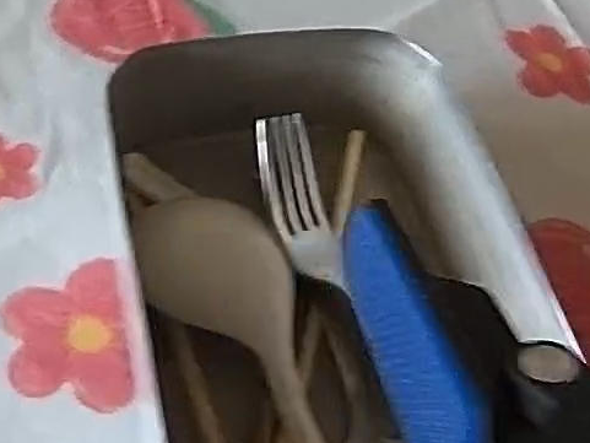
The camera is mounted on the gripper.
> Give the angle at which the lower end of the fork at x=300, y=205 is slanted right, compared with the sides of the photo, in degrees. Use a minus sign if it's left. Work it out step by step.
Ends: lower x=329, y=294; upper x=269, y=116
Result: 18
